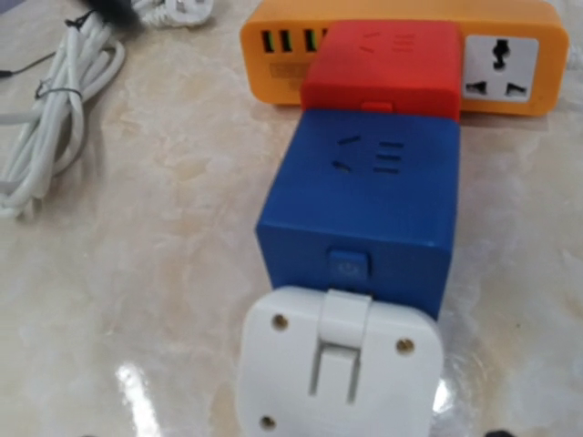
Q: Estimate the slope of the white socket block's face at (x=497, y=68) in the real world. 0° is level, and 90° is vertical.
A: 81°
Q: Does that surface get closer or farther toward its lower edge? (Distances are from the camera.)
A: Farther
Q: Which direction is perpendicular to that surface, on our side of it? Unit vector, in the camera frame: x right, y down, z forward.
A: [-0.25, 0.72, -0.64]
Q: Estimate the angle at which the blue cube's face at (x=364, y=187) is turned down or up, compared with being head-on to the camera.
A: Up by 44°
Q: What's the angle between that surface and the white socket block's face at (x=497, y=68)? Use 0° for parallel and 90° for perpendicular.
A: 87°
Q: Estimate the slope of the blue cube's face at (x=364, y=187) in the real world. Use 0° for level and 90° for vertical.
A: 7°
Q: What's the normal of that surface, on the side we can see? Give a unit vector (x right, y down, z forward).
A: [-0.13, -0.65, -0.75]
